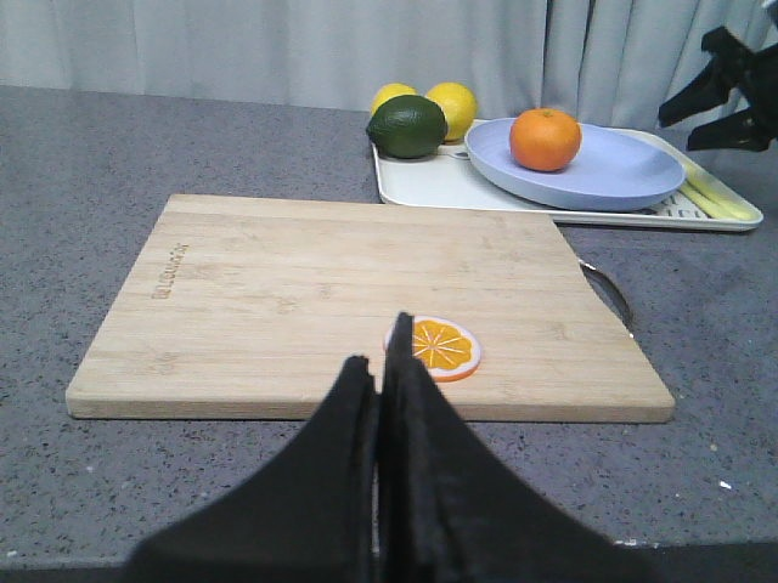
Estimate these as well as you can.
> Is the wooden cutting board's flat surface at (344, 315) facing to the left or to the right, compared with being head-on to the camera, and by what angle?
5° to the right.
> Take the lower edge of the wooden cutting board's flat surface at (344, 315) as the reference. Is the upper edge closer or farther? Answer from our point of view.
Farther.
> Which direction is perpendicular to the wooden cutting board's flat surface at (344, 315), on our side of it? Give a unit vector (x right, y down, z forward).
[0.09, -0.82, -0.56]
